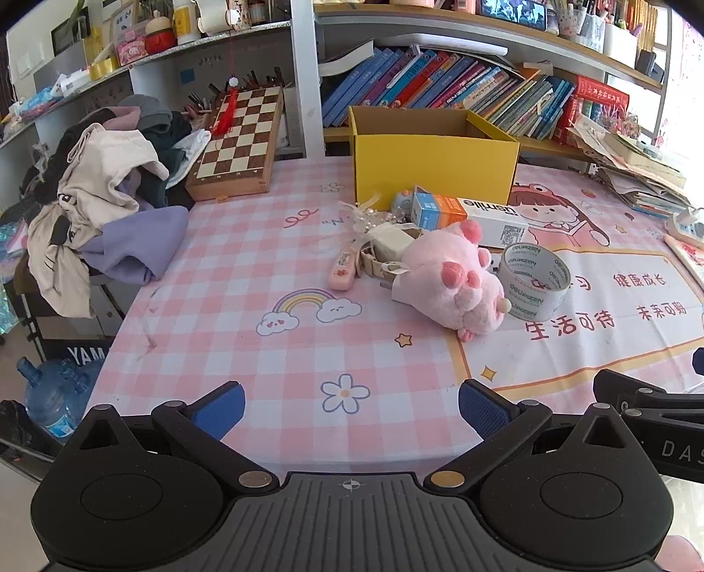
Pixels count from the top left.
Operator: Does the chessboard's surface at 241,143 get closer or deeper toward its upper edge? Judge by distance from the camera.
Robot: Deeper
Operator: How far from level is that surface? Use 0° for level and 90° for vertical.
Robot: 26 deg
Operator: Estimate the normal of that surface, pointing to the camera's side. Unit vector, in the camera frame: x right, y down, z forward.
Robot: x=-0.02, y=-0.37, z=-0.93
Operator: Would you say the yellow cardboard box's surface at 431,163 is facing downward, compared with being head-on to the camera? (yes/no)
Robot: Yes
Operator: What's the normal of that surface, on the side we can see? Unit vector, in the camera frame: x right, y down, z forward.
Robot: x=0.04, y=0.67, z=-0.74
